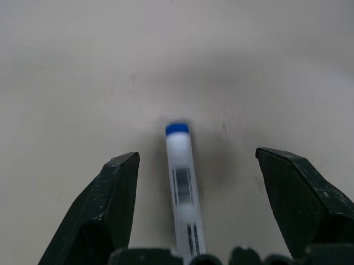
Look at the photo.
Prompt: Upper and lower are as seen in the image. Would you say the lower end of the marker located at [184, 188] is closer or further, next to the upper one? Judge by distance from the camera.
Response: Closer

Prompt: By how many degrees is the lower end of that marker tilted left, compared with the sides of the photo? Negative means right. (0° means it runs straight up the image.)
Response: -6

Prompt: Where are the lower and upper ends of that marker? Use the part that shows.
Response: [192, 263] and [176, 122]

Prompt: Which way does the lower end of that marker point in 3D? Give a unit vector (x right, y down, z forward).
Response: (0.10, 0.92, -0.39)

